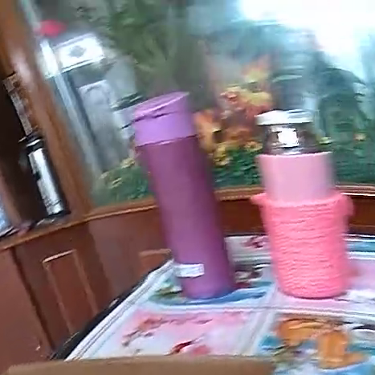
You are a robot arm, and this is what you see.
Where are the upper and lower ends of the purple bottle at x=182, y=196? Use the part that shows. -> x=145, y=99 and x=213, y=297
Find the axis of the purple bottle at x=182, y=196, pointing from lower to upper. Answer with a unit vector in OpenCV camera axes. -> x=-0.27, y=-0.96, z=-0.10
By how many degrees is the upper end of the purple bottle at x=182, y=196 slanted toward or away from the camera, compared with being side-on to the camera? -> Toward the camera by 7°
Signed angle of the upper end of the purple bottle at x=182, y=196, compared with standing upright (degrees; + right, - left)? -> -4
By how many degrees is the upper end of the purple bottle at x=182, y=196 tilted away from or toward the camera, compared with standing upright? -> Away from the camera by 1°
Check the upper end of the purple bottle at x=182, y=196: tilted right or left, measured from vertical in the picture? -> Left
